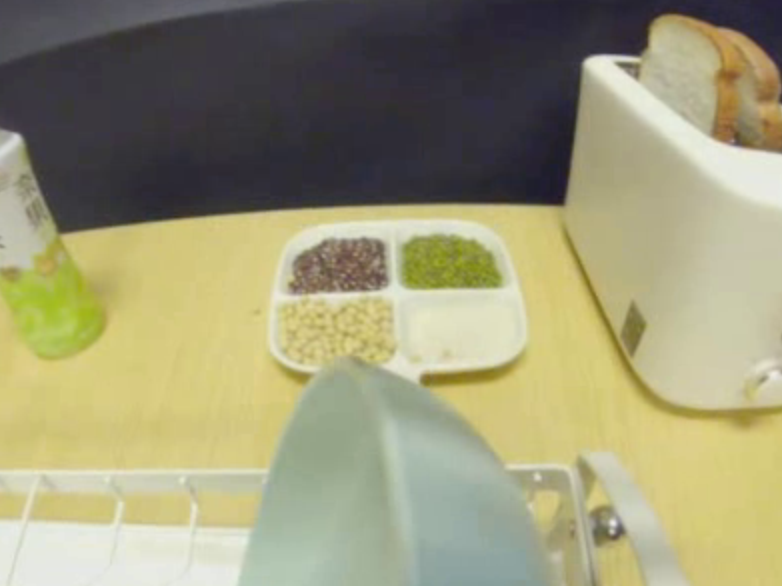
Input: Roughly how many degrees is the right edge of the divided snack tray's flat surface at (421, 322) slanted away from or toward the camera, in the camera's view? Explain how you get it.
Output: Normal (right, down, forward): [-0.07, -0.76, -0.65]
Result: toward by 3°
